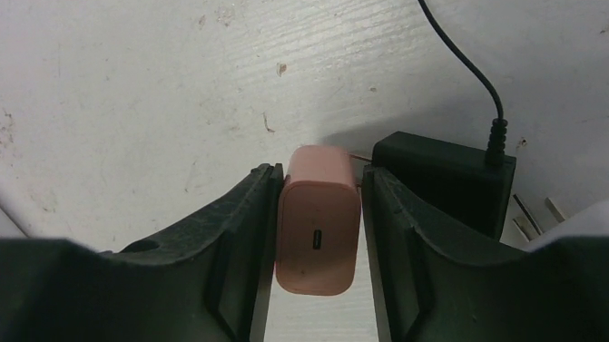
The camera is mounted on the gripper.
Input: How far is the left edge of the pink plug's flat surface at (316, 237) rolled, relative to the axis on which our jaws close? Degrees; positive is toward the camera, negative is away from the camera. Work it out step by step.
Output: Normal (right, down, forward): [-0.02, 0.35, -0.94]
Line between the fingertips: [1.00, 0.00, -0.06]
Result: 2
